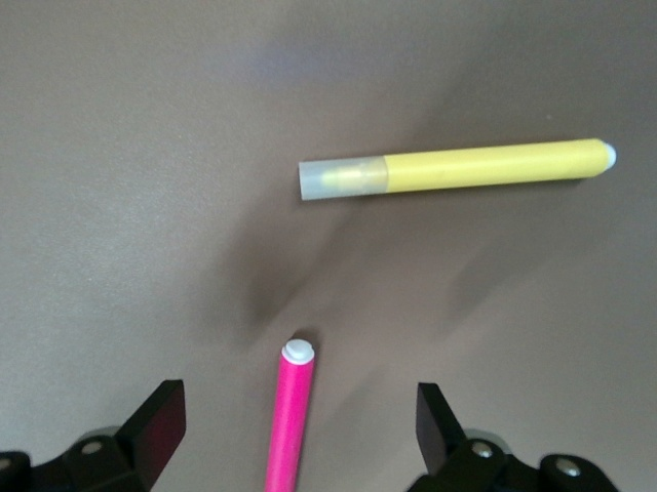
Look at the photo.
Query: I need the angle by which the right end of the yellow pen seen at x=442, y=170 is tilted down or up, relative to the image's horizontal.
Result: 5 degrees up.
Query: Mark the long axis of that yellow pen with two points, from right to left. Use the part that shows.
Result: x=615, y=155 and x=299, y=183
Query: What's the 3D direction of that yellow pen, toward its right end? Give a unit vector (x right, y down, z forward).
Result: [0.99, -0.10, 0.04]
